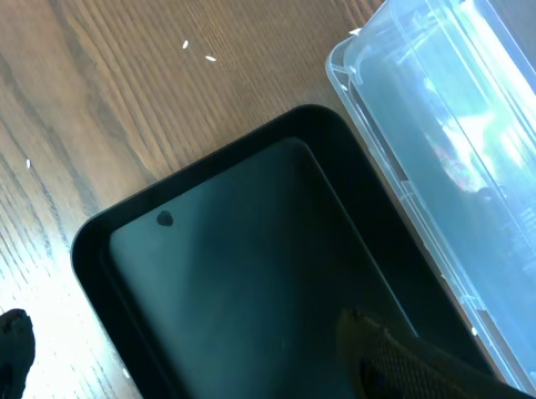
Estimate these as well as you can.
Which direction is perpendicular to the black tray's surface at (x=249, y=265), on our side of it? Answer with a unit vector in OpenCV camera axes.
x=0.29, y=-0.09, z=-0.95
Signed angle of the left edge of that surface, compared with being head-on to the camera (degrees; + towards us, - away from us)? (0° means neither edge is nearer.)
14
